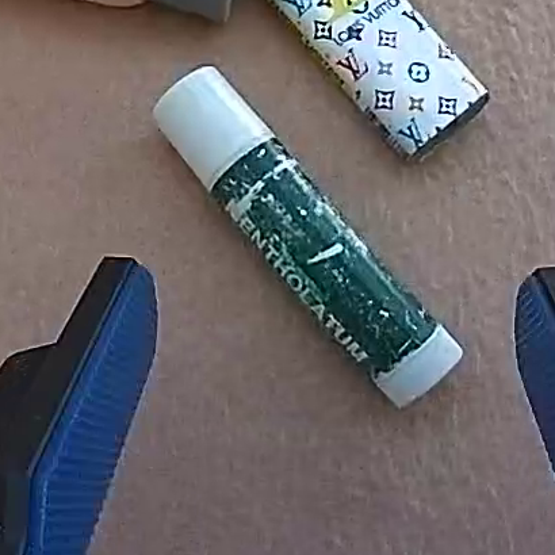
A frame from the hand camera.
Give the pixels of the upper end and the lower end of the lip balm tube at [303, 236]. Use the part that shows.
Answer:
[178, 81] and [432, 387]
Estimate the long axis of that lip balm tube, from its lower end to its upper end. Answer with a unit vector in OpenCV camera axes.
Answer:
(-0.63, -0.77, 0.07)
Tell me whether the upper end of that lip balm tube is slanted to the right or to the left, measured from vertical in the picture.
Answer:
left
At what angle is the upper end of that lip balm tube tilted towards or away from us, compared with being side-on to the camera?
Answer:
away by 5°
